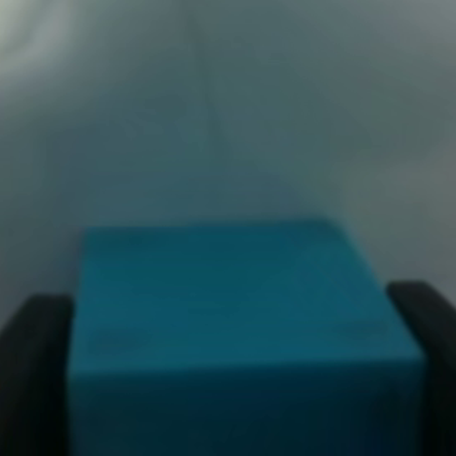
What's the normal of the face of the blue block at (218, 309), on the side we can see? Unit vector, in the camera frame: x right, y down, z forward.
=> [0.00, -0.91, -0.41]
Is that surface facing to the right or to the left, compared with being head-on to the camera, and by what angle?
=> 1° left
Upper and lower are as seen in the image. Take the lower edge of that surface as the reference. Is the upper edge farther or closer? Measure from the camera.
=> farther
